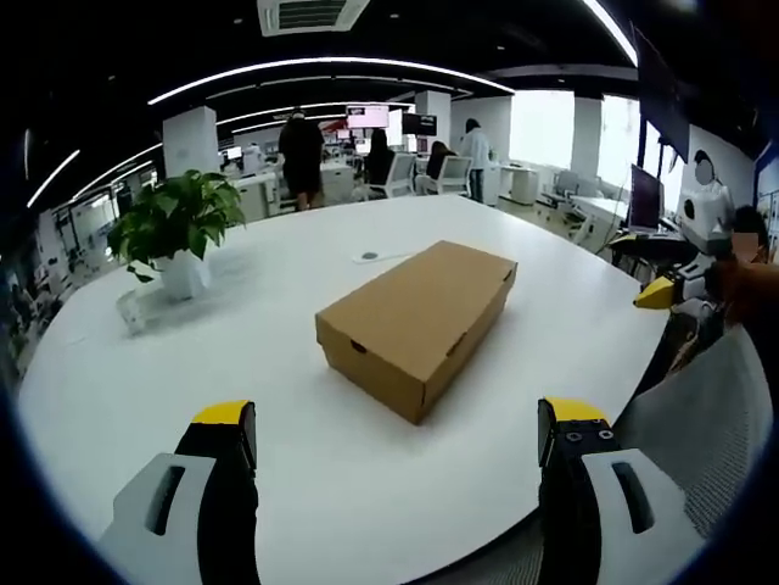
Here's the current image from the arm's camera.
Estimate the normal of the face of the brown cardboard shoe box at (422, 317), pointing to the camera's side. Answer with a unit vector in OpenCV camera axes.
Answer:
[-0.02, -0.83, -0.55]
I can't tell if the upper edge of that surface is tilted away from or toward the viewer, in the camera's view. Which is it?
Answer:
Away.
